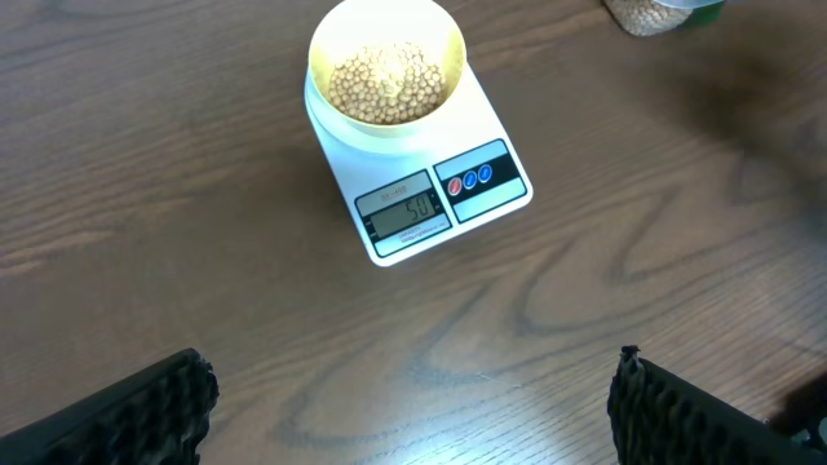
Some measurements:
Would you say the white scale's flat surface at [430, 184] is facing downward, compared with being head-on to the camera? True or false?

false

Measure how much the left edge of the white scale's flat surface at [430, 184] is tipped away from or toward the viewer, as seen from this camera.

toward by 6 degrees

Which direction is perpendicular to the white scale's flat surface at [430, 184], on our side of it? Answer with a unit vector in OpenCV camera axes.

x=0.05, y=-0.15, z=-0.99

